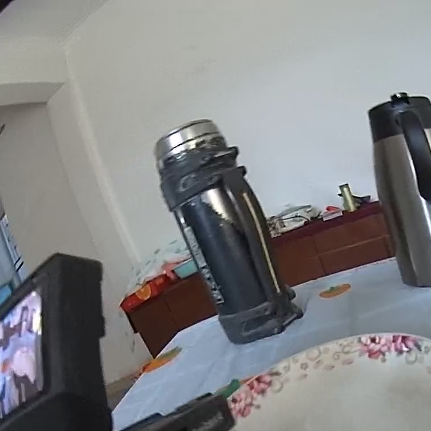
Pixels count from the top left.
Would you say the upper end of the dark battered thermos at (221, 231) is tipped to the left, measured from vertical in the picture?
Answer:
Yep.
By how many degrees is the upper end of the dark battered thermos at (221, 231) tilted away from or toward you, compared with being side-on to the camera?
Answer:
1° away.
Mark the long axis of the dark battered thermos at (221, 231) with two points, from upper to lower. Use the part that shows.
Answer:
(181, 125) and (268, 338)
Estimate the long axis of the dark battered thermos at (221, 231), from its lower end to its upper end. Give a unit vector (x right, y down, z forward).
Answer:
(-0.40, -0.92, 0.07)
